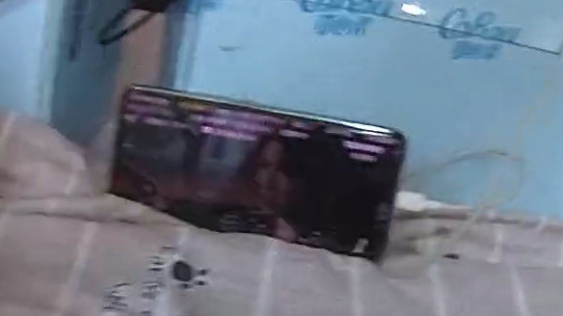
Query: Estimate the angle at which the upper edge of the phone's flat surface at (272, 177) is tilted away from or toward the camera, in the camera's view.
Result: 3 degrees toward the camera.
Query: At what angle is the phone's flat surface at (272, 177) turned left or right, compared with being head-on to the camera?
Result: 2 degrees left.
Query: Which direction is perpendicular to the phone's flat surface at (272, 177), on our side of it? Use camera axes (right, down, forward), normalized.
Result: x=-0.02, y=0.03, z=-1.00
